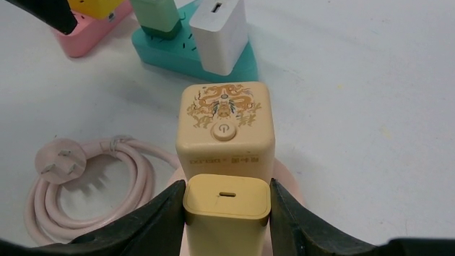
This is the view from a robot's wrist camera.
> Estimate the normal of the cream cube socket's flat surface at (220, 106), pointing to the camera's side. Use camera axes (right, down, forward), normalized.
x=-0.07, y=-0.65, z=-0.76
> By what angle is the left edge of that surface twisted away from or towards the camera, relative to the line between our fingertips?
Away by 2 deg.
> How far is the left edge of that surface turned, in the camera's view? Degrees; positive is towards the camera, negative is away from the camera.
-7
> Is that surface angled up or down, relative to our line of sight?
Up.
